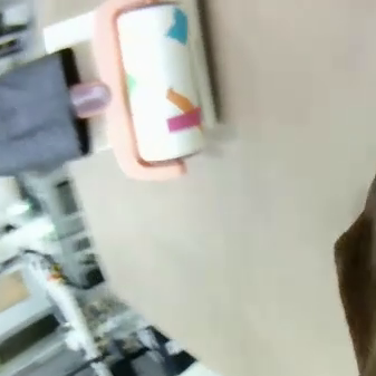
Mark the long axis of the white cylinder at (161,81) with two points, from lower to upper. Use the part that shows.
(174,158) and (150,5)
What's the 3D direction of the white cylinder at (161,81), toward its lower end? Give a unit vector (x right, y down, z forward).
(0.20, 0.95, 0.25)
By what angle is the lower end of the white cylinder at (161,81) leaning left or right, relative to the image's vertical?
9 degrees right
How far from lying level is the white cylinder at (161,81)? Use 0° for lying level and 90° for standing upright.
3 degrees
